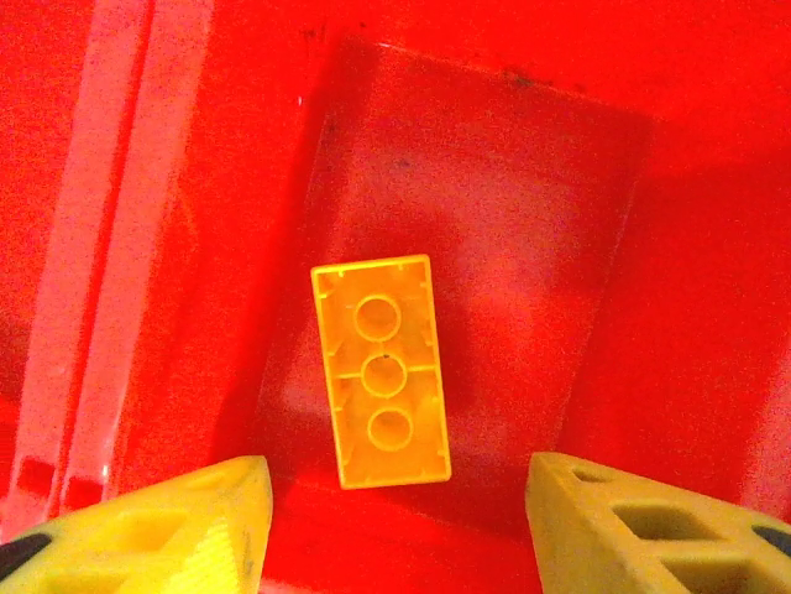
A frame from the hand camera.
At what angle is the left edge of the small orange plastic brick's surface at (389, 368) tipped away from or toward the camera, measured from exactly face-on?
3 degrees away

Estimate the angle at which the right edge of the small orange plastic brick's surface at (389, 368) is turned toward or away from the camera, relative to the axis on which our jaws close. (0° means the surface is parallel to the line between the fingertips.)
3 degrees toward

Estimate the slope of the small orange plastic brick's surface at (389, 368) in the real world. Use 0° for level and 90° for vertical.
4 degrees

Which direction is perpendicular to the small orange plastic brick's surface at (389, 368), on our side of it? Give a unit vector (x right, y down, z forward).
x=-0.05, y=0.03, z=-1.00

